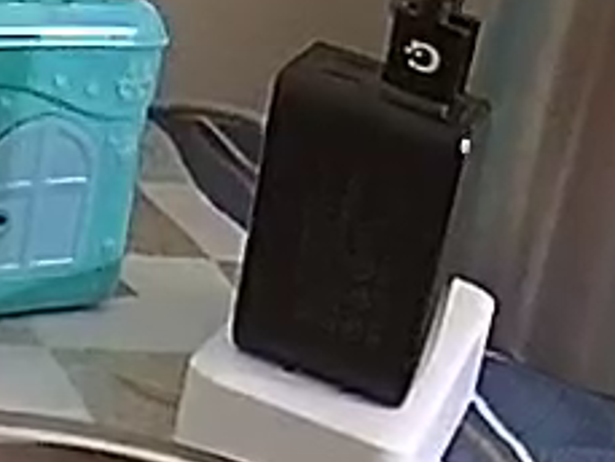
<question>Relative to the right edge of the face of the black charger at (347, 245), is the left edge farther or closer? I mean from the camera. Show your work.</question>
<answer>Normal (right, down, forward): [-0.23, 0.30, -0.93]
Result: Farther</answer>
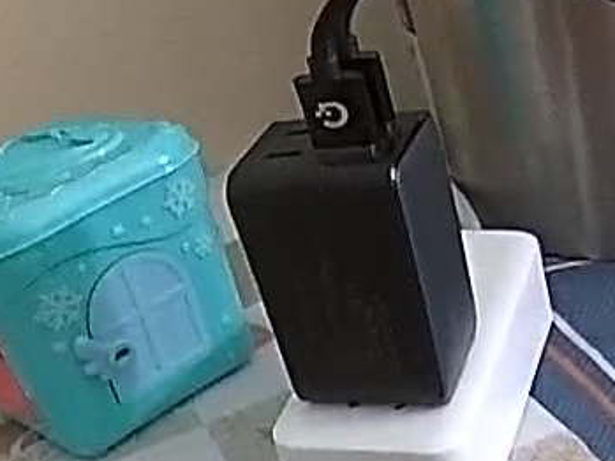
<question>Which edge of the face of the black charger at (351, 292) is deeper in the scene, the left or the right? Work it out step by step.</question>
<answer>Normal (right, down, forward): [-0.25, 0.48, -0.84]
Result: Left</answer>
